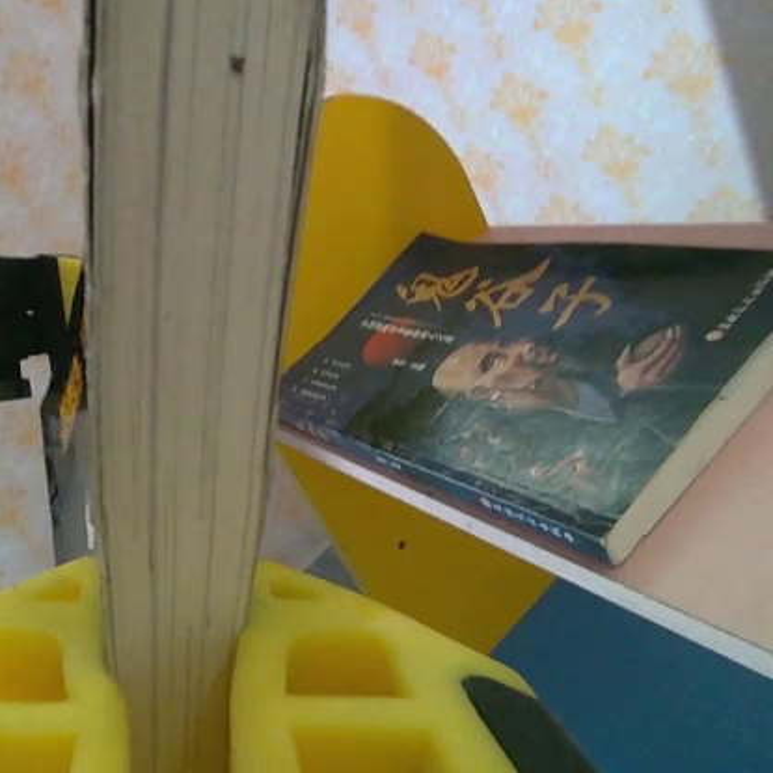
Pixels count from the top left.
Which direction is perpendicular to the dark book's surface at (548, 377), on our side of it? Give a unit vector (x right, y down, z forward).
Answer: (-0.43, -0.72, -0.54)
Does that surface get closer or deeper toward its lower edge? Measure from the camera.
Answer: closer
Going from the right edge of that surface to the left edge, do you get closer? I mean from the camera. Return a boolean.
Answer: false
